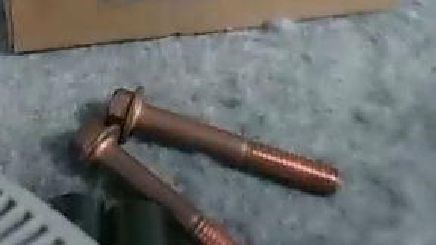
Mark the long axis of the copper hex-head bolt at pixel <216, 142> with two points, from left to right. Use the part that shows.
<107, 105> and <338, 185>
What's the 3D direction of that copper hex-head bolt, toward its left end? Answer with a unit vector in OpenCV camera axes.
[-0.95, -0.32, -0.03]
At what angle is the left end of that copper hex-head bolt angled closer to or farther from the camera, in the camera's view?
2 degrees closer to the camera
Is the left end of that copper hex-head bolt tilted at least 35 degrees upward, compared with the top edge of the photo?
No
